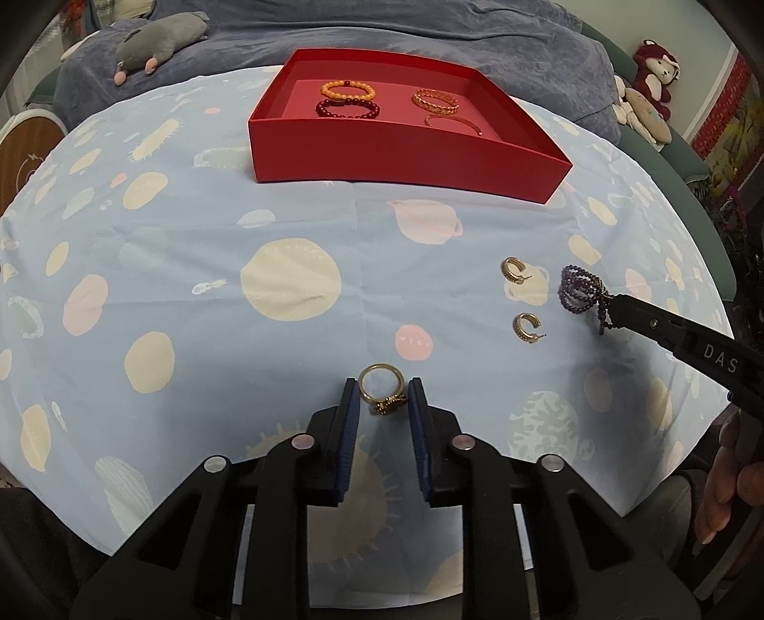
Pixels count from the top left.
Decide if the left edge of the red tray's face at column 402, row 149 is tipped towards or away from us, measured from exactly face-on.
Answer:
towards
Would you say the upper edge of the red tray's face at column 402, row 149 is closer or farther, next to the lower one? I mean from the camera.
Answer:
closer
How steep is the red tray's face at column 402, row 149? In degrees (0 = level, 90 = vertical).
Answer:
90 degrees
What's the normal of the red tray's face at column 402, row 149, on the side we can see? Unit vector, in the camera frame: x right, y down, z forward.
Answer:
[0.10, 0.89, -0.44]
